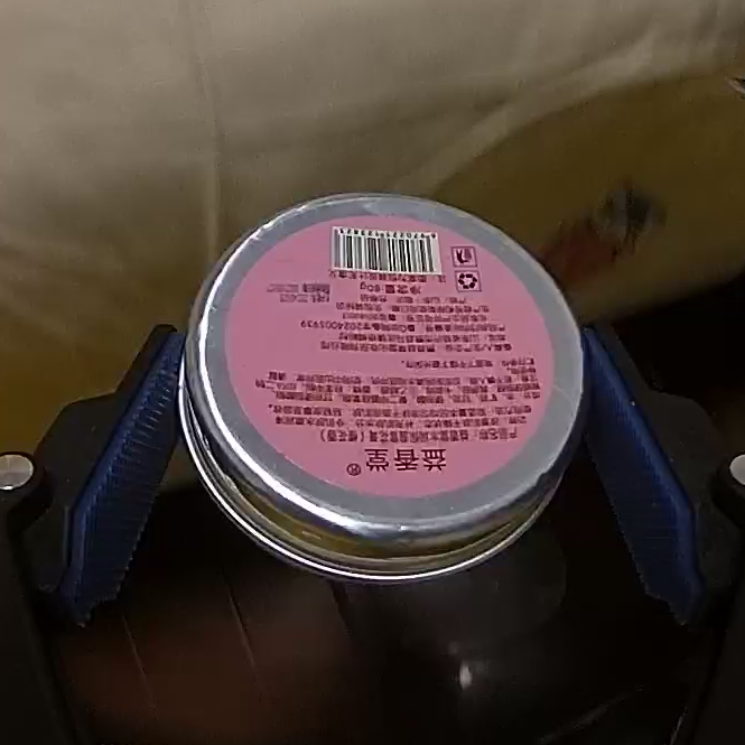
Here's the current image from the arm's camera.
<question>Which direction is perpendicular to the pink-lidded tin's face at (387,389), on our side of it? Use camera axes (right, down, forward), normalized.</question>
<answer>x=0.09, y=-0.45, z=-0.89</answer>
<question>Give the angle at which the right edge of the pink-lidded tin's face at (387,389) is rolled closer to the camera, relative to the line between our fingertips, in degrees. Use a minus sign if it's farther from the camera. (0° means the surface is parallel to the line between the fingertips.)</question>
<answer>-5</answer>
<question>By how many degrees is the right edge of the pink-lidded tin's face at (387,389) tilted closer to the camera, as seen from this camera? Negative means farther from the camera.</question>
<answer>-6</answer>
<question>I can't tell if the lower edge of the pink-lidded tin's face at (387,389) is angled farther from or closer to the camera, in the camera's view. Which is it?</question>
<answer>closer to the camera</answer>
